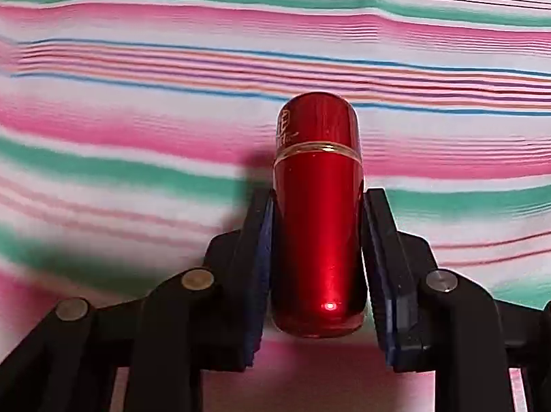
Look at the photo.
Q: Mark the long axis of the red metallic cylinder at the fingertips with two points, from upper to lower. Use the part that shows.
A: (317, 91) and (320, 338)
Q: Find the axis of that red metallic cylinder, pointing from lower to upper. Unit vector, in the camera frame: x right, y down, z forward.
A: x=0.03, y=-0.95, z=0.32
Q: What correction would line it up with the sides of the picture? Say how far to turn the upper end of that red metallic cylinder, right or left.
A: turn it 1 degree right
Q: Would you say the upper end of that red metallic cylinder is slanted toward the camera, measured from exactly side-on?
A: no
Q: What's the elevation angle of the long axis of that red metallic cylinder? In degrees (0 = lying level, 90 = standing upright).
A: 10 degrees
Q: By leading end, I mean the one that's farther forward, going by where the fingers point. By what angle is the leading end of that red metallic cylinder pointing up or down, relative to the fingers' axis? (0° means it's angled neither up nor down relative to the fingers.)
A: 41 degrees up
